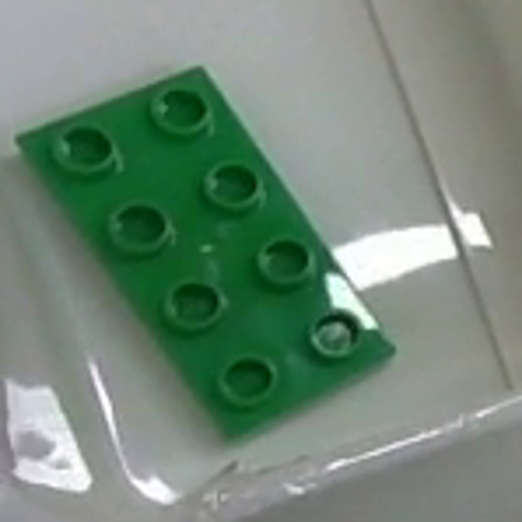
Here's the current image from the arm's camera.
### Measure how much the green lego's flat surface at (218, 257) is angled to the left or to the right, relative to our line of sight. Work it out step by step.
Normal (right, down, forward): [0.01, -0.25, -0.97]
Result: Left by 1 degree.

